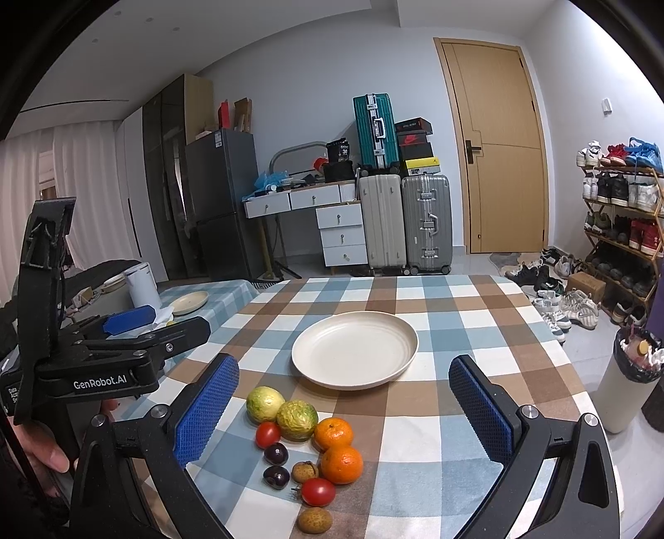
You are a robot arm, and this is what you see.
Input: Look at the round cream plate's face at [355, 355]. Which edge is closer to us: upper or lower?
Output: The lower edge.
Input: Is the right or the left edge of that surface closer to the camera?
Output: The right edge.
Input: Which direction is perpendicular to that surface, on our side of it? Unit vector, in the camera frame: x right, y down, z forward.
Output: [-0.15, -0.93, -0.32]
